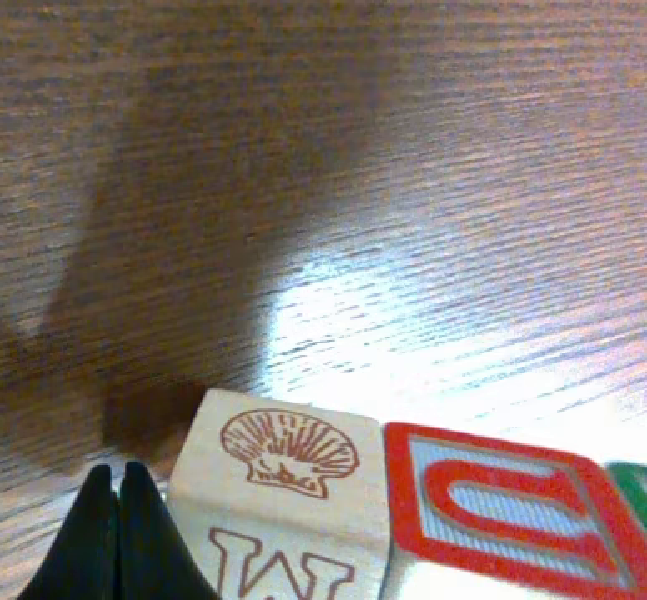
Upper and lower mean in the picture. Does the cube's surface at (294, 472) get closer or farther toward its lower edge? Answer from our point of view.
Closer.
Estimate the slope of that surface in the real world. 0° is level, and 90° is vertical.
87 degrees.
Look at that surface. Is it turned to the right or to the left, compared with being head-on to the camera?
To the right.
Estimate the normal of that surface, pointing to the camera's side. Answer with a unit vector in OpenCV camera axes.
(0.13, -0.89, -0.44)
